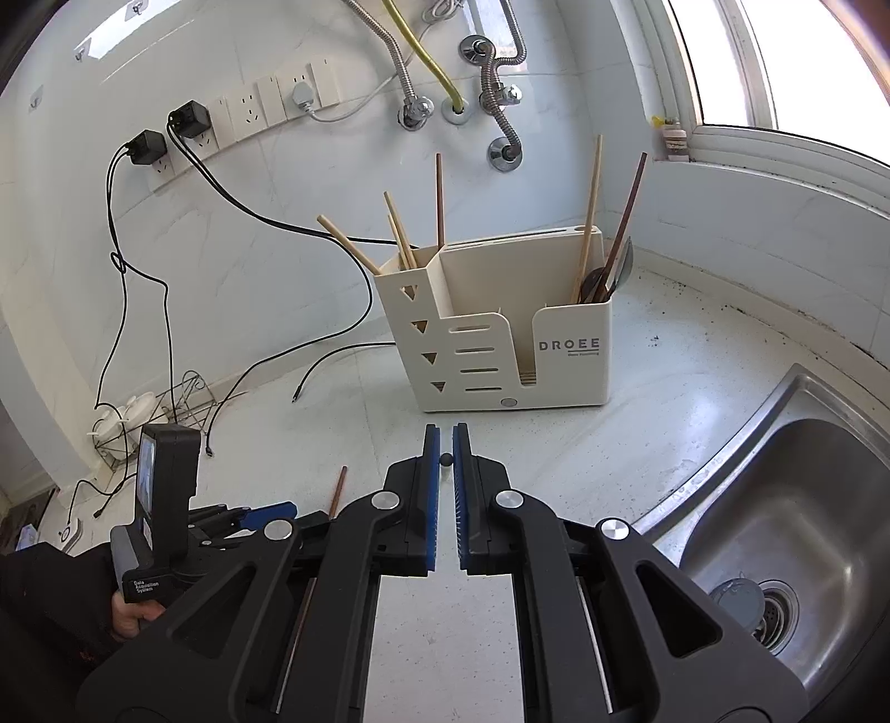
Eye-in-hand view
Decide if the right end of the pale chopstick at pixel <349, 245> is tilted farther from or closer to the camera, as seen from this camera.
farther
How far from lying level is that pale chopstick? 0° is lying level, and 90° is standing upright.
62 degrees
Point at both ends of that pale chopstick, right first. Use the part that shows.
<380, 275> and <318, 215>
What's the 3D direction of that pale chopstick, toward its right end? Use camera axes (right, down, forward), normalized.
(0.51, 0.46, 0.72)
